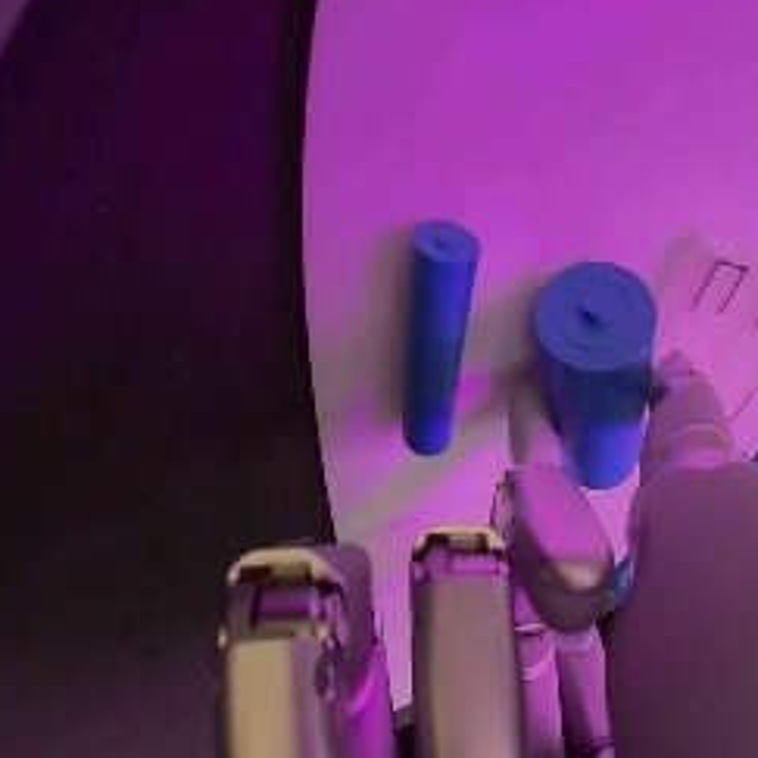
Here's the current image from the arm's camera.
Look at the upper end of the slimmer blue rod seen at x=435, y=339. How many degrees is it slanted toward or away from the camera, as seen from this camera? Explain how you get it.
Ends: upper x=450, y=222; lower x=425, y=454
Axis, lower to upper (right, down, forward): [-0.01, -0.74, -0.67]
Result: Toward by 40°
